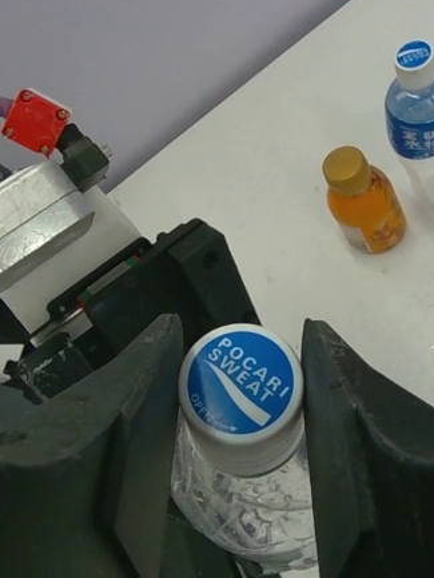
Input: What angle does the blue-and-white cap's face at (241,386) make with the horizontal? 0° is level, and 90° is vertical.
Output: 24 deg
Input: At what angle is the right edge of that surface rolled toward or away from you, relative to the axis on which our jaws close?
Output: 1 deg toward me
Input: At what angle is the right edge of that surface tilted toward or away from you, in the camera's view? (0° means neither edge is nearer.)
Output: 2 deg toward me
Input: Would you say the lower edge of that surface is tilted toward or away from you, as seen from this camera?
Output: toward me
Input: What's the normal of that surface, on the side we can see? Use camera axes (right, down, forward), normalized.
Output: [-0.06, -0.52, -0.85]
